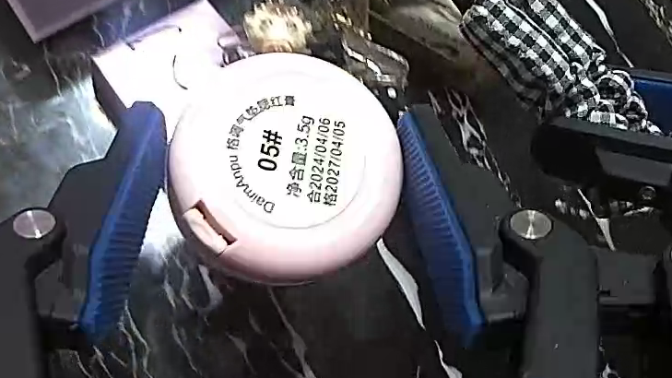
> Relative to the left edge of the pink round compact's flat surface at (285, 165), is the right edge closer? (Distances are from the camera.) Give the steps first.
Normal (right, down, forward): (0.26, -0.24, -0.93)
Result: No.
